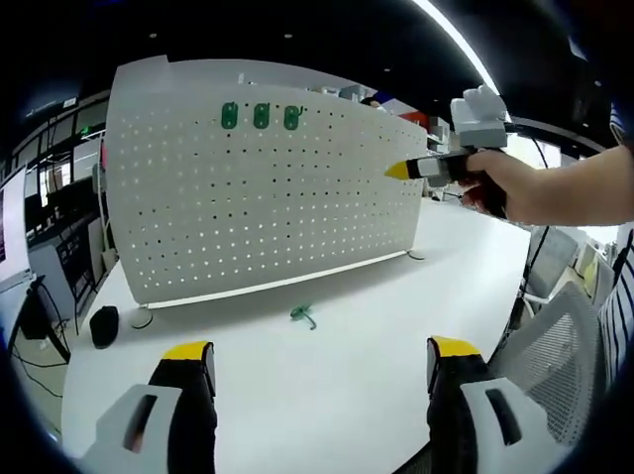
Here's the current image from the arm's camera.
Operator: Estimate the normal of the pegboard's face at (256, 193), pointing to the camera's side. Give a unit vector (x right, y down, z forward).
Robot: (0.47, 0.33, -0.82)
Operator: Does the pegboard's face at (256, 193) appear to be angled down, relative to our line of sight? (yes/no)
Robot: yes
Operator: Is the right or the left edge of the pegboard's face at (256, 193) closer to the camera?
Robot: left
